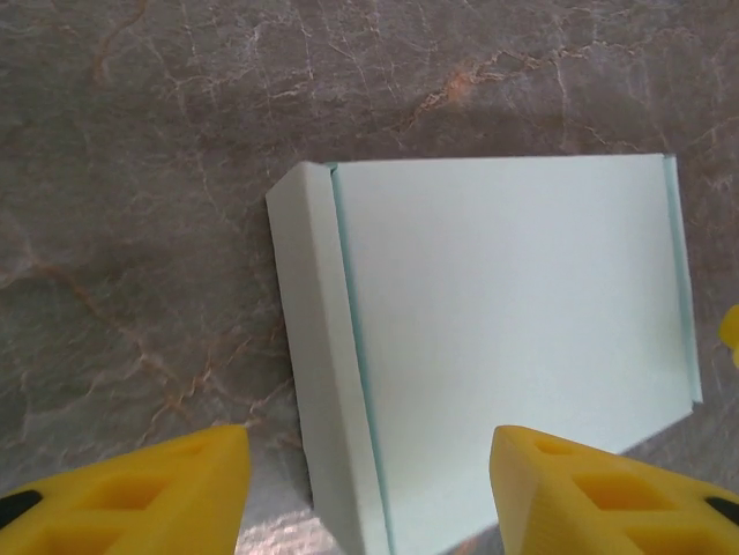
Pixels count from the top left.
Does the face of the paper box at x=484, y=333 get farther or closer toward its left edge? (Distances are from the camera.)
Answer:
closer
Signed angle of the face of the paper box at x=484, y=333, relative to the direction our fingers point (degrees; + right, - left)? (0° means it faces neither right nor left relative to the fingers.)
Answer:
33
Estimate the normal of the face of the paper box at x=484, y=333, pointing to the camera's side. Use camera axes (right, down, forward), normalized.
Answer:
[0.48, -0.04, -0.88]
